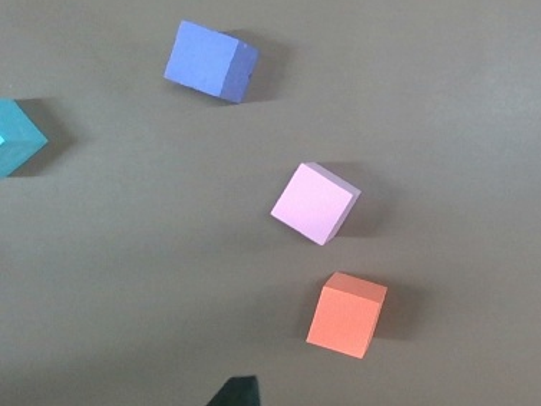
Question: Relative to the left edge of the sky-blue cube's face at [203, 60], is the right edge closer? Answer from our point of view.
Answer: Yes

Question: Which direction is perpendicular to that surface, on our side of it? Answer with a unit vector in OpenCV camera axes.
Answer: [-0.38, 0.13, -0.92]

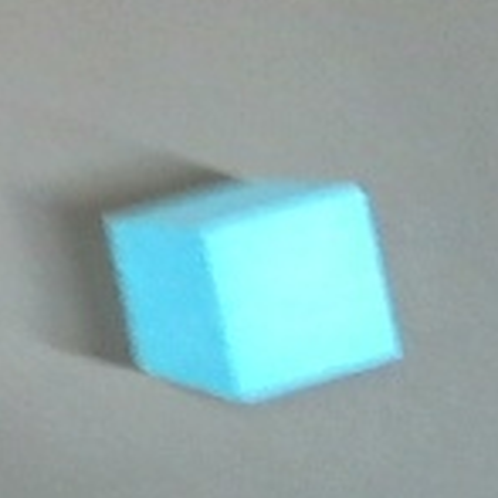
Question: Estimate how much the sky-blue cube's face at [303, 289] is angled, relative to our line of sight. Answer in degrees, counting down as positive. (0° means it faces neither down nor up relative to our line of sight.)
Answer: 5

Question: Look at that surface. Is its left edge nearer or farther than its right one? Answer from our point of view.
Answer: Nearer

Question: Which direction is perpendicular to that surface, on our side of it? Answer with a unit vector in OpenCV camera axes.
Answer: [0.56, 0.04, -0.82]

